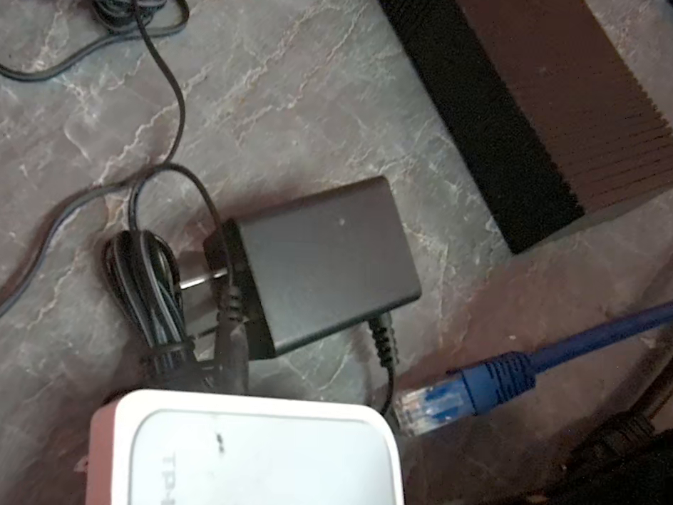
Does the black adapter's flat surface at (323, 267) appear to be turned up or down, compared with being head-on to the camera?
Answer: up
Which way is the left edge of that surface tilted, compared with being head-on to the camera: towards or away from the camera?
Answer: towards the camera
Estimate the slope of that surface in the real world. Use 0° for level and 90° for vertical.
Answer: 6 degrees
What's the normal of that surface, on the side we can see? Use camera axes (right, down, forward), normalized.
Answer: x=0.52, y=-0.33, z=-0.78
